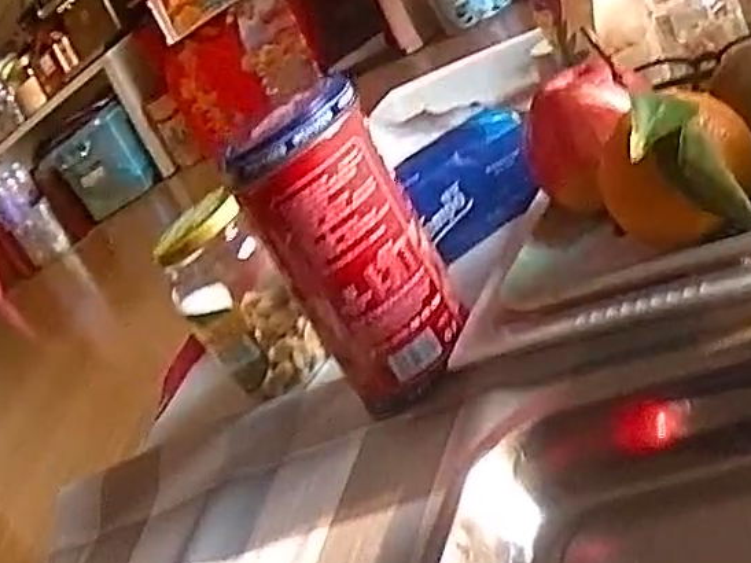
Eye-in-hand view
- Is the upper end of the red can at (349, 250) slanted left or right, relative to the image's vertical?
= left
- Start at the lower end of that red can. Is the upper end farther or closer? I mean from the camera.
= closer
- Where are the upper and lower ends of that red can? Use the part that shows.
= (278, 108) and (429, 389)
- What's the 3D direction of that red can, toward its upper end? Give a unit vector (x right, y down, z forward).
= (-0.49, -0.80, -0.35)
